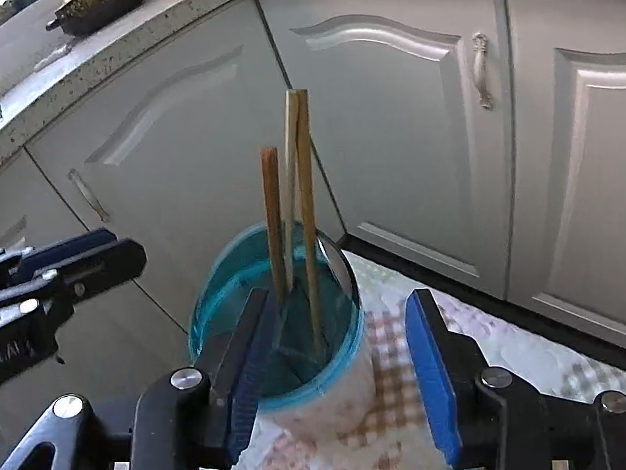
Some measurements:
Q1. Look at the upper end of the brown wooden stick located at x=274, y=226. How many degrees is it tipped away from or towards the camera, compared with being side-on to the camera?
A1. 25 degrees towards the camera

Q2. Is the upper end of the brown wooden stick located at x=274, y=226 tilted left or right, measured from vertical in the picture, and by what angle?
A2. 4 degrees left

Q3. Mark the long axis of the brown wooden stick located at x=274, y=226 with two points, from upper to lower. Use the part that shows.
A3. x=268, y=147 and x=280, y=305

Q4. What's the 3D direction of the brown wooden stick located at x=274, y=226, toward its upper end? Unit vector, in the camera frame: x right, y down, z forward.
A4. x=-0.03, y=-0.90, z=-0.44

